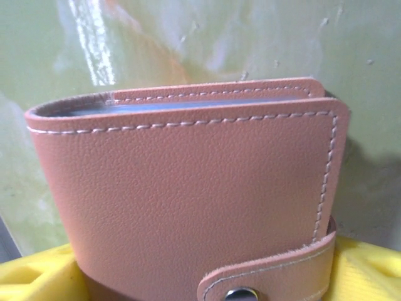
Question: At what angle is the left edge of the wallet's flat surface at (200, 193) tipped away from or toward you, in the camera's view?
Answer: 4° toward

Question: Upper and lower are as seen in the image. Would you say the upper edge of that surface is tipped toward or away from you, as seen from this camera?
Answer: toward

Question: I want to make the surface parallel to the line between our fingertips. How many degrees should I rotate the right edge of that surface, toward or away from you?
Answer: turn it 4° toward me

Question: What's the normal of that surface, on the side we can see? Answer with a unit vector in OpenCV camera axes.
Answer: (0.06, 0.37, -0.93)

